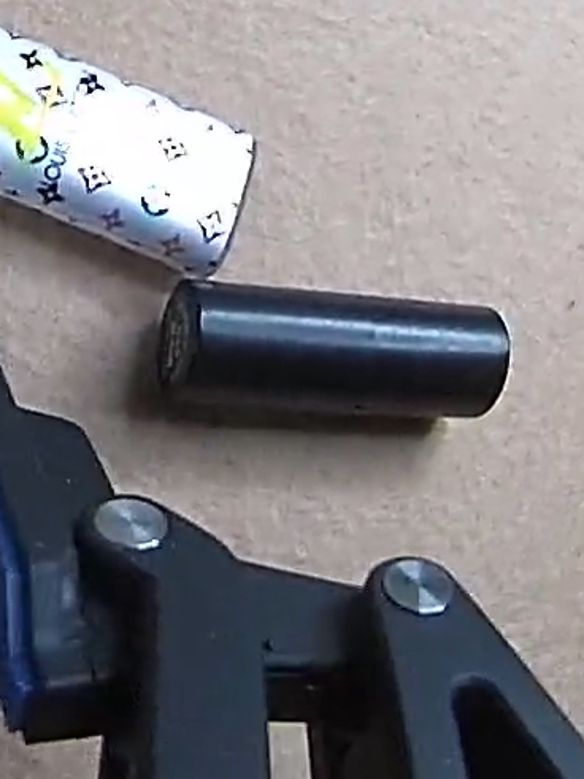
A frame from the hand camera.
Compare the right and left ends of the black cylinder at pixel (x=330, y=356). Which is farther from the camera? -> The right end.
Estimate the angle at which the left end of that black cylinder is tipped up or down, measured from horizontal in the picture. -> Up by 6°.
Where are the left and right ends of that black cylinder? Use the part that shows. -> (x=150, y=336) and (x=509, y=371)
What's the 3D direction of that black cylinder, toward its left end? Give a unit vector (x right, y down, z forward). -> (-0.89, -0.11, -0.44)
